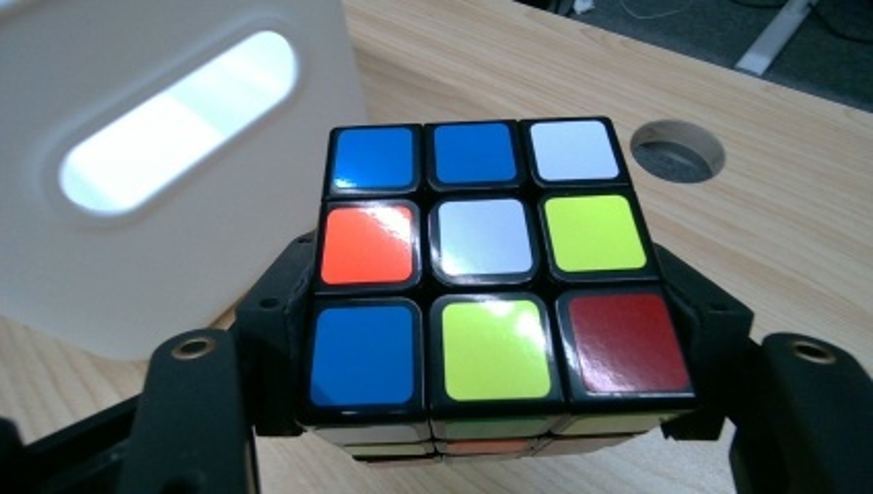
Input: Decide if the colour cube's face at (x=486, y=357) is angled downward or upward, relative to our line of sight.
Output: Up
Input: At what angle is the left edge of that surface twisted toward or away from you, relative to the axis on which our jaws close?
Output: 1 degree away
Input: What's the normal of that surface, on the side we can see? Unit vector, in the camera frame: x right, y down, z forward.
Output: x=-0.01, y=-0.52, z=-0.85
